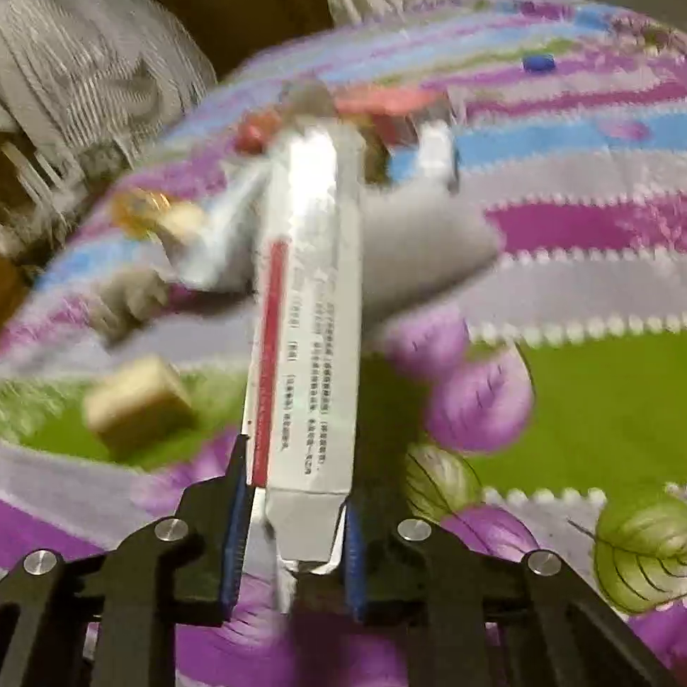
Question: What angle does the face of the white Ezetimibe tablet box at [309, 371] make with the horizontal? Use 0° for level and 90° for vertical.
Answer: 42°.

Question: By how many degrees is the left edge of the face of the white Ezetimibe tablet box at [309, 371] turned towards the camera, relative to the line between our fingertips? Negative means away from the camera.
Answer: 2

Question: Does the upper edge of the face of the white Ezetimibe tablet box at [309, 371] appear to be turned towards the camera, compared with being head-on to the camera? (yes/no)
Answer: No.

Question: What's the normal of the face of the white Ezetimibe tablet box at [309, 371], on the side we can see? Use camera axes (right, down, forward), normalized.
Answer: [0.16, -0.22, -0.96]

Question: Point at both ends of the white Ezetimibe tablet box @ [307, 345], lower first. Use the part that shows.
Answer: [295, 571] and [316, 119]

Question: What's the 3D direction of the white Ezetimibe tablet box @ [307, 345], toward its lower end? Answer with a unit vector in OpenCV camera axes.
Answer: [-0.03, 0.97, -0.23]

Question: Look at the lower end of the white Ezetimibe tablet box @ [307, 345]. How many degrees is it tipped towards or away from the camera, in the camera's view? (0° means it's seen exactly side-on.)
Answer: 17° towards.

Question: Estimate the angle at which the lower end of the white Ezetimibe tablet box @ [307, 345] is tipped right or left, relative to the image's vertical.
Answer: 3° left.

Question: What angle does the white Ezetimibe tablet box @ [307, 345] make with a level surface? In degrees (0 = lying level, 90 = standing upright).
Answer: 28°.

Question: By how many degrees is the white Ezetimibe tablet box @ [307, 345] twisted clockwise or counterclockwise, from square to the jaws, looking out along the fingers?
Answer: 3° clockwise.

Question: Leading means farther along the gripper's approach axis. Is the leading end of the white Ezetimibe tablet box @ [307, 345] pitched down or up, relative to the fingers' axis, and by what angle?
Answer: 61° up.

